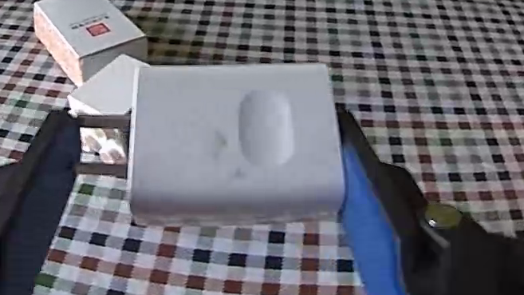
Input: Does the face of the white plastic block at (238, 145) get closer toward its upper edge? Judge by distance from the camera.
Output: no
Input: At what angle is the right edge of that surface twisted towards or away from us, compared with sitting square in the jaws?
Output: 1° towards
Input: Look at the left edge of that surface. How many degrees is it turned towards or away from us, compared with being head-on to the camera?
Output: 4° towards
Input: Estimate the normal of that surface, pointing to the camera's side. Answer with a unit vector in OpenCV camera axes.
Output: (0.11, -0.36, -0.93)
